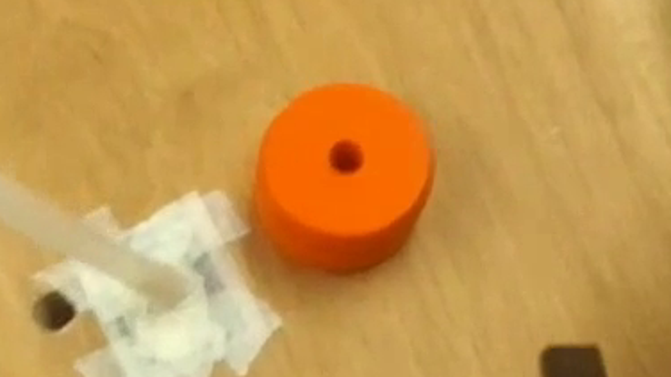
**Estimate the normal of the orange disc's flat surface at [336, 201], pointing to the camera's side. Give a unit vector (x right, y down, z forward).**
(-0.04, -0.38, -0.92)

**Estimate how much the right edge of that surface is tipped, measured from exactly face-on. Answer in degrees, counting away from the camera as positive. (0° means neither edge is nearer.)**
-3

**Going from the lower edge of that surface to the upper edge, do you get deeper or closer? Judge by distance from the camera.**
Deeper.

